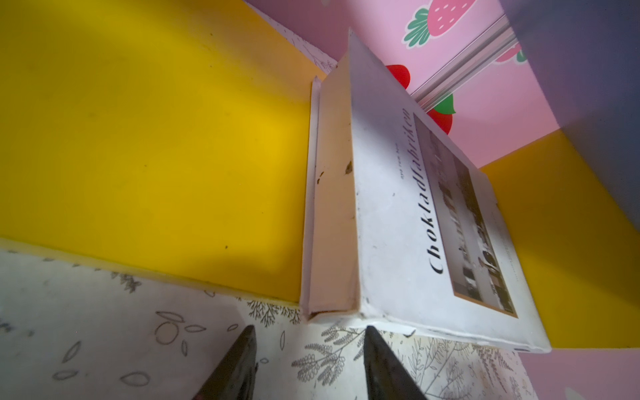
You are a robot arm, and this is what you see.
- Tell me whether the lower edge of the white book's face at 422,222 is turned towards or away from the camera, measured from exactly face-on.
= towards the camera
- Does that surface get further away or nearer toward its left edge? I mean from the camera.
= nearer
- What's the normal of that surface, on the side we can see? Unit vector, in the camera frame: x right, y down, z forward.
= x=0.62, y=-0.38, z=-0.69
